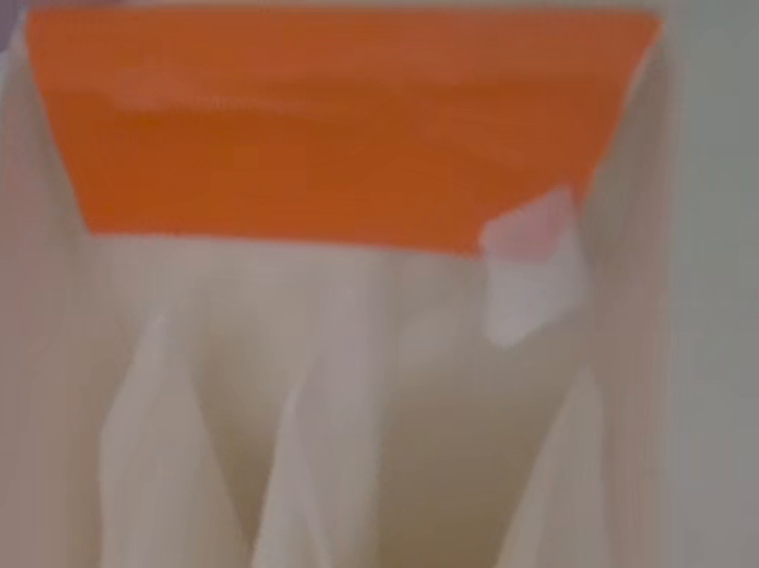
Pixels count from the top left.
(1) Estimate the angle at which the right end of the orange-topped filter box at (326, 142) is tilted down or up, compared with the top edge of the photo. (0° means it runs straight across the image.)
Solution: 2° up
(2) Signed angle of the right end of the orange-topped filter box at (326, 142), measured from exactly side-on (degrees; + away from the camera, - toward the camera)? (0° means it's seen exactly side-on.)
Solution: -7
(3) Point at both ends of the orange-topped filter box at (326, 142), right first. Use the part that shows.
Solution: (637, 132) and (34, 152)
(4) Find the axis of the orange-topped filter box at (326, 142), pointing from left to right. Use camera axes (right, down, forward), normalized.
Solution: [1.00, 0.04, -0.06]
